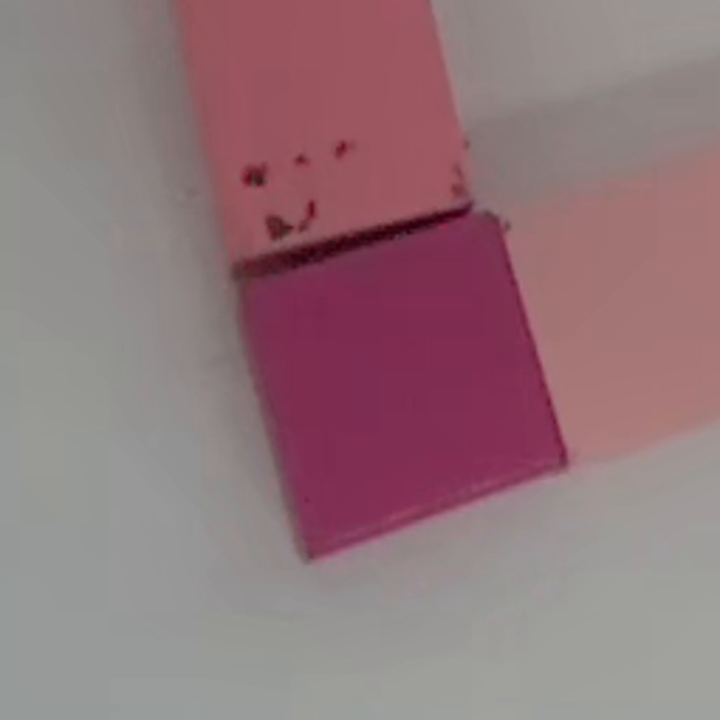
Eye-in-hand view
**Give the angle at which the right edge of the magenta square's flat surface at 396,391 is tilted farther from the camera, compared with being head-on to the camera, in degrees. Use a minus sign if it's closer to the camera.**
6

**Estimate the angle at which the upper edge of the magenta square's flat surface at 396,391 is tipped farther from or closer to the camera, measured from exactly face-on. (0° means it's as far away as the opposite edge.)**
Farther from the camera by 7°

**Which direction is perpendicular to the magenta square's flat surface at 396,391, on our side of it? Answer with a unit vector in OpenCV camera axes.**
x=0.09, y=-0.13, z=-0.99

